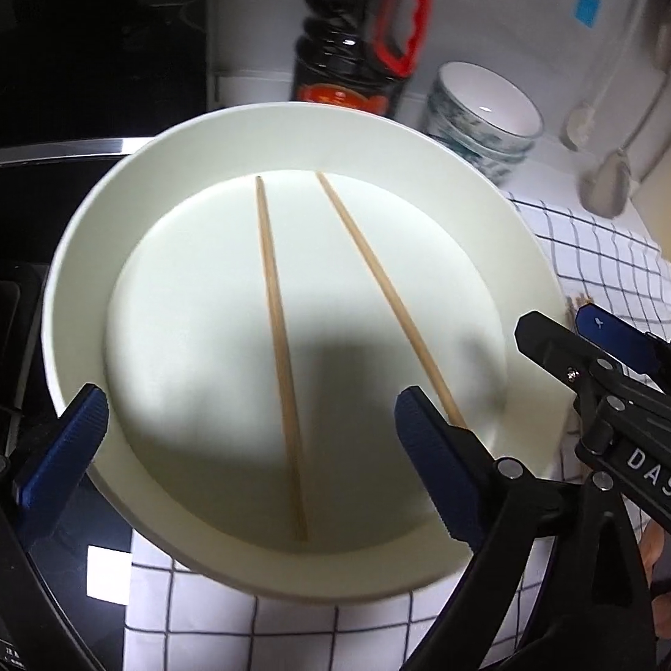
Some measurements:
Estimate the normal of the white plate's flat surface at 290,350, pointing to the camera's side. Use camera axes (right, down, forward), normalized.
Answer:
x=0.25, y=-0.39, z=-0.88
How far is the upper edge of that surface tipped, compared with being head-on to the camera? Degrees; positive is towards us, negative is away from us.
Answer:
-21
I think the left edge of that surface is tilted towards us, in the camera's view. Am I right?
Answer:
Yes
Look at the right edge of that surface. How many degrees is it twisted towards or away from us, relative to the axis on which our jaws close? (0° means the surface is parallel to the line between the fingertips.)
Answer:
Away by 3 degrees
